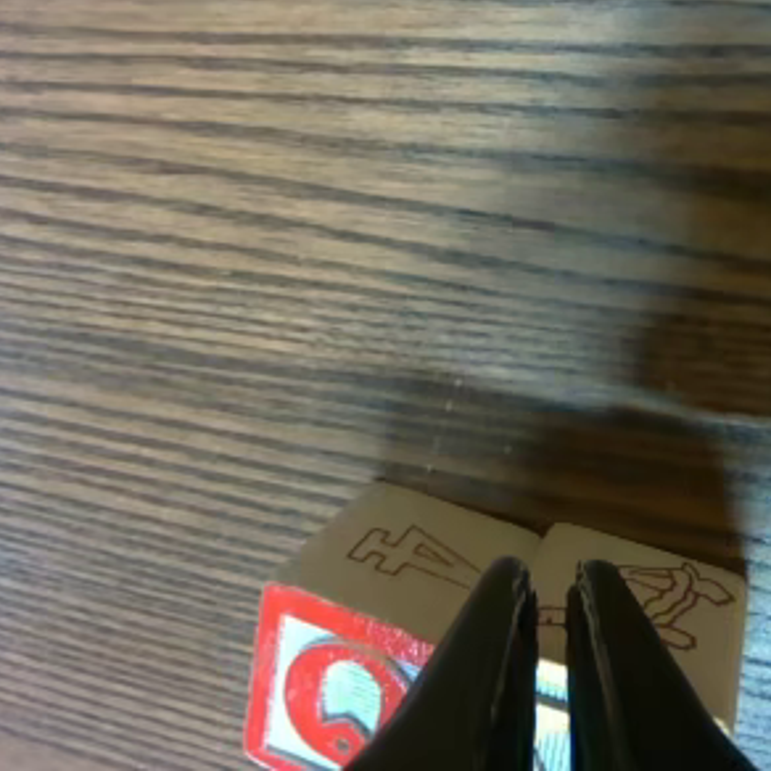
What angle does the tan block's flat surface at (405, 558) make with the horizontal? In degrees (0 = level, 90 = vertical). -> 86 degrees
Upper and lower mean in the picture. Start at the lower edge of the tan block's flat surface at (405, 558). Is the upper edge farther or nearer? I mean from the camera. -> Farther
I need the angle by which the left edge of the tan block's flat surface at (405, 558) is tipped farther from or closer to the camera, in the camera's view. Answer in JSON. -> {"direction": "closer", "degrees": 7}
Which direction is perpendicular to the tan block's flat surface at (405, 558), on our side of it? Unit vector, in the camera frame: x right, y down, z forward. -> [0.08, -0.89, -0.46]
